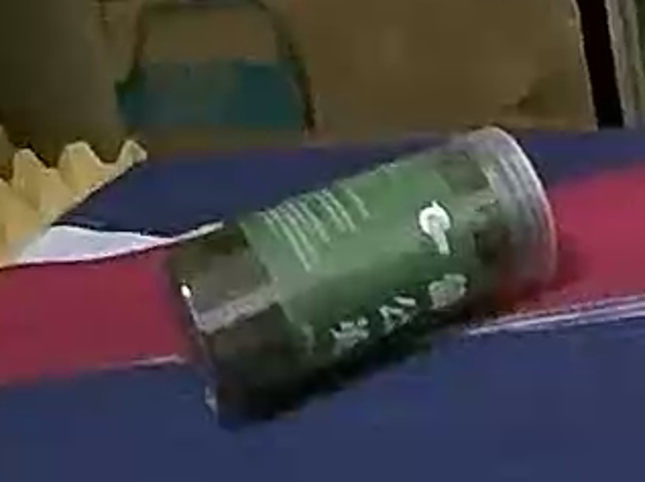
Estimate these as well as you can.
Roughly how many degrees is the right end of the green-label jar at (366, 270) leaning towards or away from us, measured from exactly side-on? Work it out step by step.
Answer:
Ends: right (547, 196); left (187, 346)
Axis, left to right (right, down, forward): [0.90, -0.35, 0.27]
Result: 18° away from us
